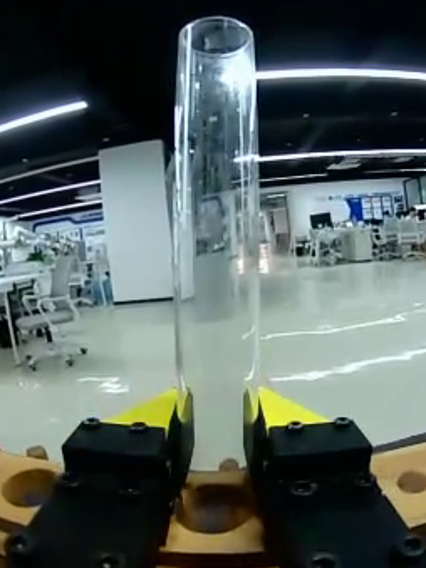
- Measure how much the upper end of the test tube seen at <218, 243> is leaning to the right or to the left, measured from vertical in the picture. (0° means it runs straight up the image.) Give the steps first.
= Ends: upper <218, 17>; lower <221, 470>
Result: 0 deg
